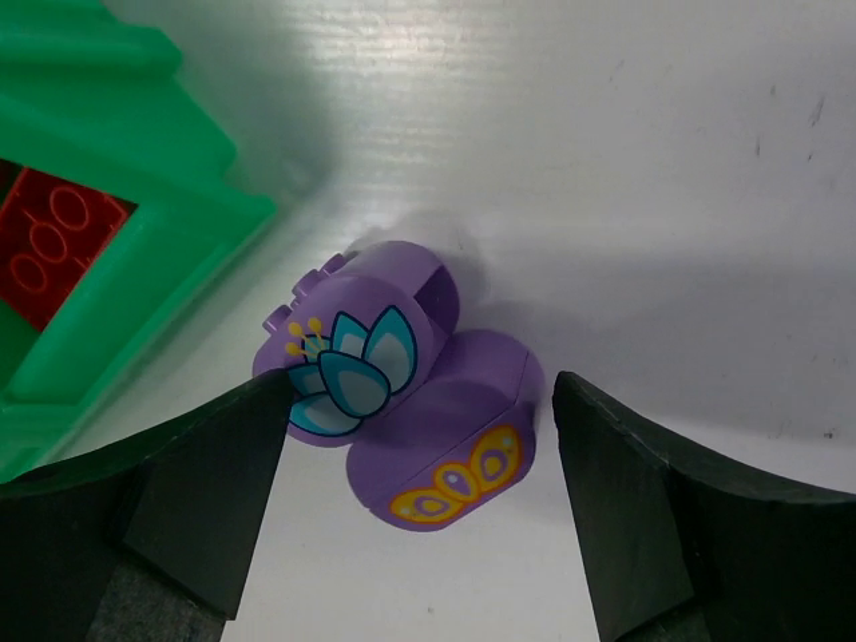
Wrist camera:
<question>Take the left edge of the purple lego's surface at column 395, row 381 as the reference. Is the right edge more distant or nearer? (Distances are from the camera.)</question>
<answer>Nearer.</answer>
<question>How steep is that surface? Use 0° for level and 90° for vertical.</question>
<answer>4 degrees.</answer>
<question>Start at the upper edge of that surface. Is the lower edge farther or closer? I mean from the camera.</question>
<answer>Farther.</answer>
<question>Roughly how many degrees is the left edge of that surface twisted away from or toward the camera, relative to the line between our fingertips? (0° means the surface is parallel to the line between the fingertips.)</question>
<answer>Away from the camera by 11 degrees.</answer>
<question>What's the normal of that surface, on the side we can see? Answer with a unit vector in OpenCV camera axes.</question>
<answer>x=-0.23, y=0.34, z=-0.91</answer>
